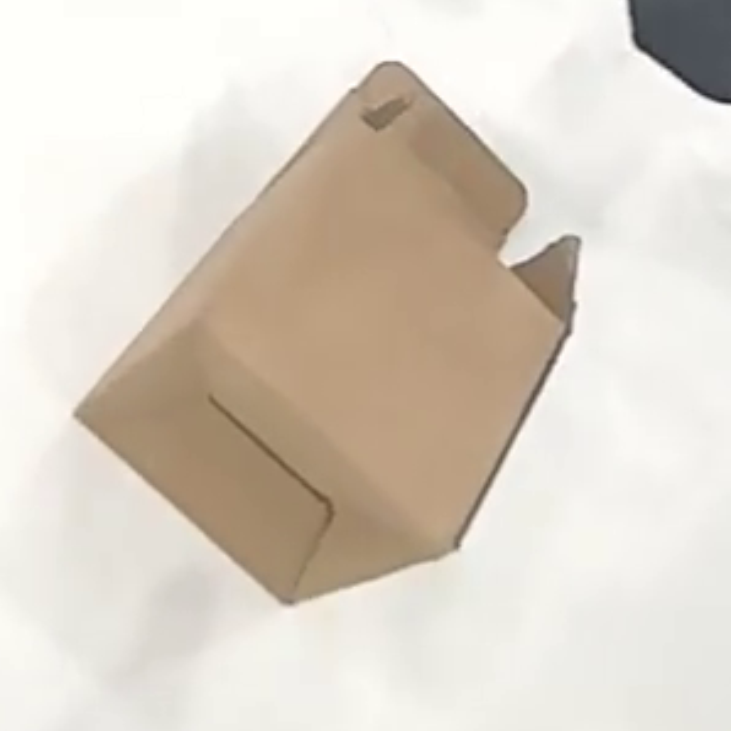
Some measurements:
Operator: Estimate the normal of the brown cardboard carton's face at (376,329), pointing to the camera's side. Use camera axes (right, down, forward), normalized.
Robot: [0.53, -0.32, -0.78]
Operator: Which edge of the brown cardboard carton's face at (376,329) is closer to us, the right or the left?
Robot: left
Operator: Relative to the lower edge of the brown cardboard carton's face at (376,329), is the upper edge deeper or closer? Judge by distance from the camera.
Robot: deeper
